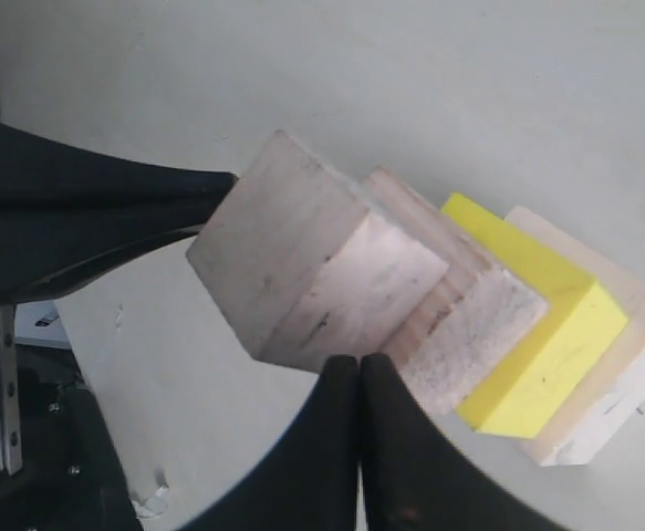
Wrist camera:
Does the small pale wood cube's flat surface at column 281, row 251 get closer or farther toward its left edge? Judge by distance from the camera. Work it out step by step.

Normal (right, down, forward): x=-0.58, y=-0.24, z=-0.78
Result: farther

